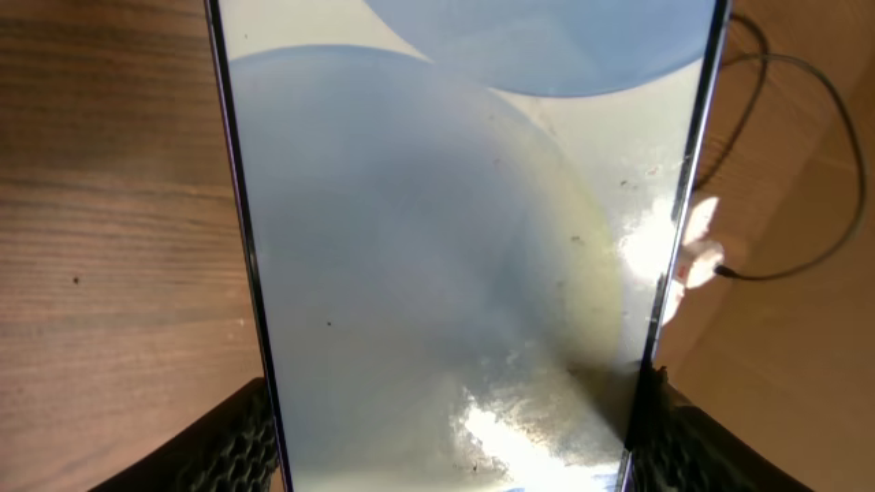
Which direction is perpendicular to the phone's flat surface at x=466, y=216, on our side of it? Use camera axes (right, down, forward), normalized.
[0.00, 0.35, -0.94]

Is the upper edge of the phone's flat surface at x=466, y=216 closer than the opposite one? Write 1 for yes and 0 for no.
1

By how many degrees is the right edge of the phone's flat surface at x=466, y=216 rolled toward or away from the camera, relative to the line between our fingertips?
0°

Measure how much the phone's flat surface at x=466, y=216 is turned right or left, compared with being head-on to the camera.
right by 4°

